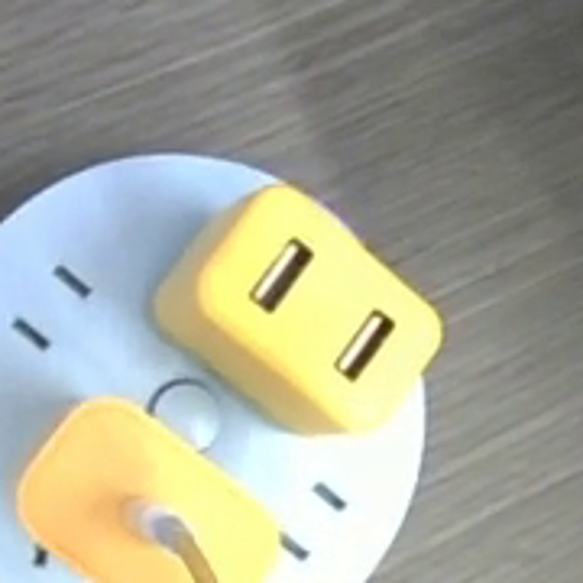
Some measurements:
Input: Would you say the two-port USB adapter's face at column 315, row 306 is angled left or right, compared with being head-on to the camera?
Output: Right.
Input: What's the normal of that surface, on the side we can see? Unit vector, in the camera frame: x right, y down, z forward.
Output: (0.24, -0.04, -0.97)
